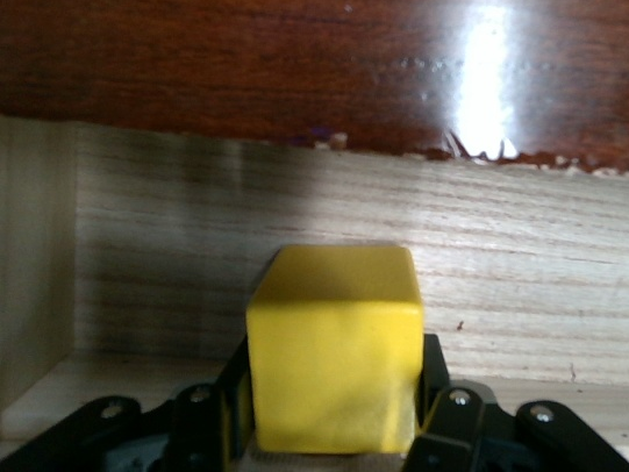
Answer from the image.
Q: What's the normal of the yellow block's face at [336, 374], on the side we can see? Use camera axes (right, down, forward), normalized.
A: (-0.07, 0.27, -0.96)
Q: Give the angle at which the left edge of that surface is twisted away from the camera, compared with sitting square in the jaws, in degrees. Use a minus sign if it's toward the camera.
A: -3
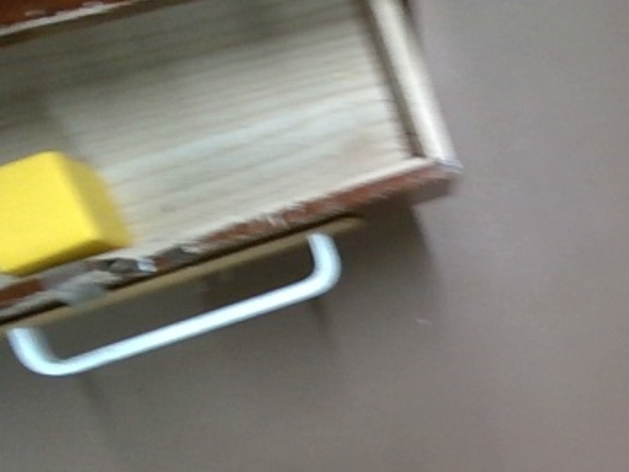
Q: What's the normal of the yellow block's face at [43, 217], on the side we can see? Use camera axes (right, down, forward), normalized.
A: (-0.13, -0.16, -0.98)
